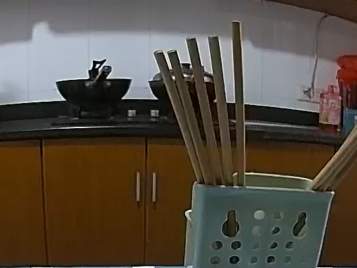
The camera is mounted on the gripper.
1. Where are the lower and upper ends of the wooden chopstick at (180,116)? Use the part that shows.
(201,183) and (157,50)
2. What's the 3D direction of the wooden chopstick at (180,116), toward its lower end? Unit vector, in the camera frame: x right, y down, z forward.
x=0.27, y=0.85, z=0.44
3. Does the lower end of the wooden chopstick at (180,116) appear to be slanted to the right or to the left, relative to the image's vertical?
to the right
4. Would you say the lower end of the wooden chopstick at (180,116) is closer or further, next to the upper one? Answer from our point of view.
further
